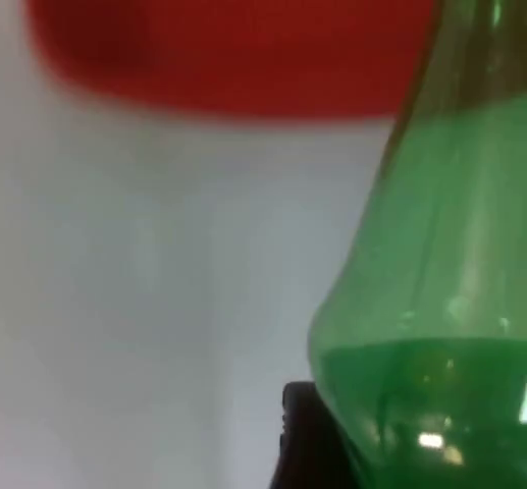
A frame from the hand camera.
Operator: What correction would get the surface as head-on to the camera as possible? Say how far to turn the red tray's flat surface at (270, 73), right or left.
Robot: turn it left by 19°
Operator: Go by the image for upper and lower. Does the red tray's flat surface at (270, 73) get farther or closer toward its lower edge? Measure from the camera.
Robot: closer
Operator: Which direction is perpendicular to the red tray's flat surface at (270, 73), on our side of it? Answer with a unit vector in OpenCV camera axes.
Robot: [0.26, -0.36, -0.90]
